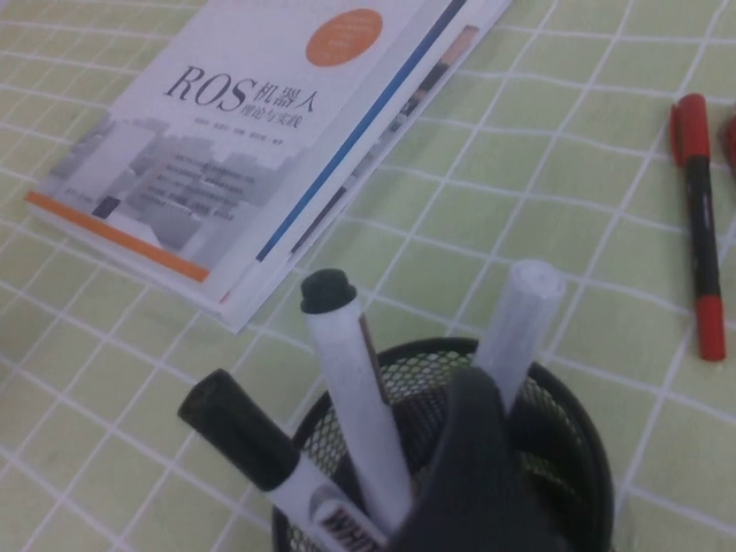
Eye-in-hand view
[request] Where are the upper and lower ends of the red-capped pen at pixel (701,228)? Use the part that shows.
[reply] (686,95) and (715,360)
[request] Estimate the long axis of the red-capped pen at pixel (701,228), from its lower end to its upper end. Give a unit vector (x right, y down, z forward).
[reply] [0.15, -0.84, 0.52]
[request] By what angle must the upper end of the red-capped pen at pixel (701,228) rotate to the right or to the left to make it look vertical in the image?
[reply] Turn it 6 deg right.
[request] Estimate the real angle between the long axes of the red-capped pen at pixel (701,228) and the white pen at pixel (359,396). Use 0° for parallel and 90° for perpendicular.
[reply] 56 deg.
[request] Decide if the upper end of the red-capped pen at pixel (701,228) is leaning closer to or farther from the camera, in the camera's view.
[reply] Farther.
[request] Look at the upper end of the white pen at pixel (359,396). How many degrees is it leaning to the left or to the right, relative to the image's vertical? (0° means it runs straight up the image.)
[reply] 17 deg left.
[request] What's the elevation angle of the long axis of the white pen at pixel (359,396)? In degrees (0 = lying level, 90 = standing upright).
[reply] 57 deg.
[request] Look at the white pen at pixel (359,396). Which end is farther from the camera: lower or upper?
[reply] Lower.
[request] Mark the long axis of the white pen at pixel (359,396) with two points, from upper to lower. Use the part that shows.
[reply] (321,270) and (400,532)
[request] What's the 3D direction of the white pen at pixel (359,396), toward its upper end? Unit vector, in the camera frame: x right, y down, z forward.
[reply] [-0.25, -0.91, -0.33]
